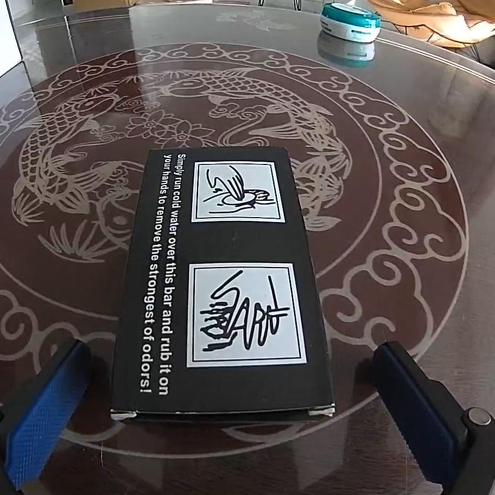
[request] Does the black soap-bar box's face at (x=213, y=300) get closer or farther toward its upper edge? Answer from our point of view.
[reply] Farther
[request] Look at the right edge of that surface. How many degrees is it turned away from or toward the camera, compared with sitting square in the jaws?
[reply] 0°
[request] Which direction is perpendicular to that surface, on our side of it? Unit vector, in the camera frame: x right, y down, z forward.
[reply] x=0.05, y=-0.59, z=-0.81
